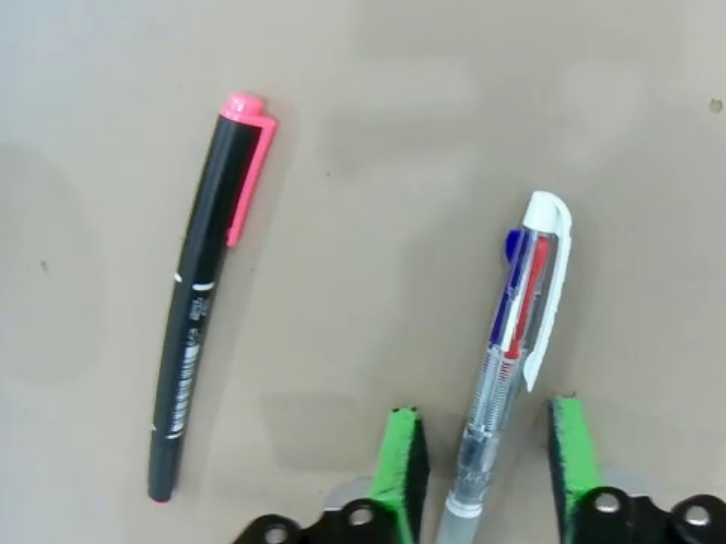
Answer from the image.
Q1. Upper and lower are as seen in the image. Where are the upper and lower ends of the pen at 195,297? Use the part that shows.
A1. 255,98 and 160,501

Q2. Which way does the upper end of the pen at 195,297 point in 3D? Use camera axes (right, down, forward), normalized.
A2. x=0.35, y=-0.87, z=-0.34

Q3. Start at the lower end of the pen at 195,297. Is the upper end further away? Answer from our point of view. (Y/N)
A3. N

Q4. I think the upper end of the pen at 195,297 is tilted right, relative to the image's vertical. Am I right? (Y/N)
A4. Y

